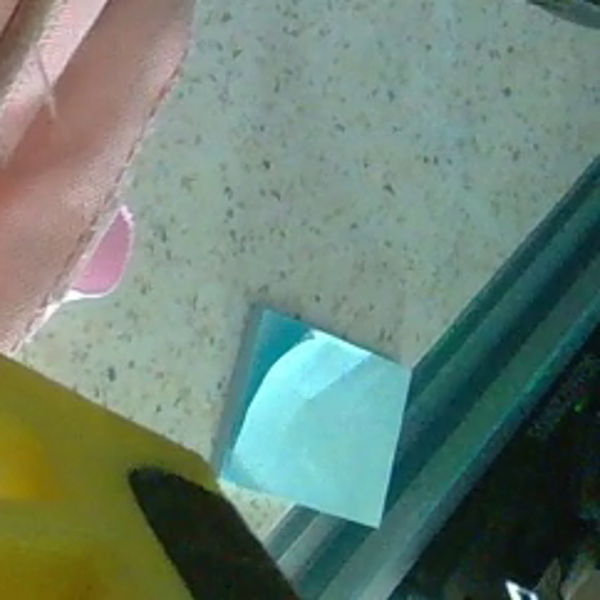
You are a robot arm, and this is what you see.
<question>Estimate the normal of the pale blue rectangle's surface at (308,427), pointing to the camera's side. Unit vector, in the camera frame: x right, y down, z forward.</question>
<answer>[0.79, 0.18, -0.58]</answer>
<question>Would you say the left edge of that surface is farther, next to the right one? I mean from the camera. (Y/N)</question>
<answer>N</answer>
